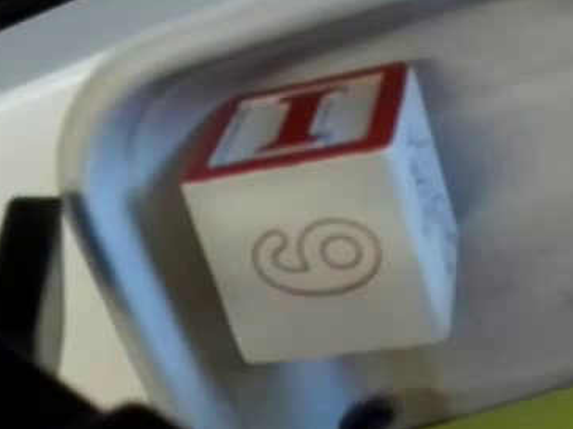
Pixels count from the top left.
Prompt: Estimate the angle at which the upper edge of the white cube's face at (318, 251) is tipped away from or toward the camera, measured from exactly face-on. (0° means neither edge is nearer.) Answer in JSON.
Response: {"direction": "toward", "degrees": 33}

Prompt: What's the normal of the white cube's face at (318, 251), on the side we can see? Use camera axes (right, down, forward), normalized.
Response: (-0.13, 0.52, -0.85)

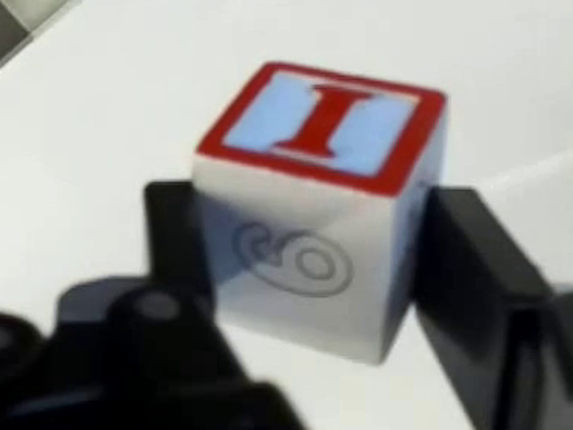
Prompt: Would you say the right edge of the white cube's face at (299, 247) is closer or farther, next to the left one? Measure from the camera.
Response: closer

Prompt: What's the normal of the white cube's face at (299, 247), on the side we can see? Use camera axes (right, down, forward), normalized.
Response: (-0.34, 0.55, -0.76)

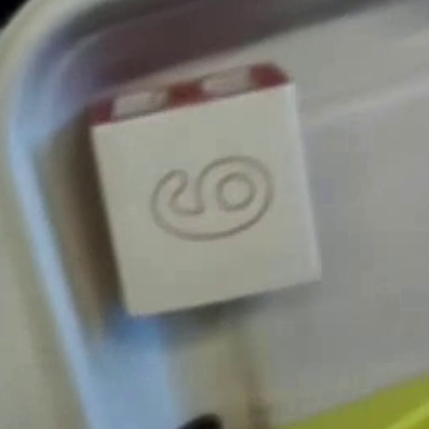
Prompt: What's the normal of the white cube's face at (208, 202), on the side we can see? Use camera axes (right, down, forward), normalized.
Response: (0.15, 0.22, -0.96)

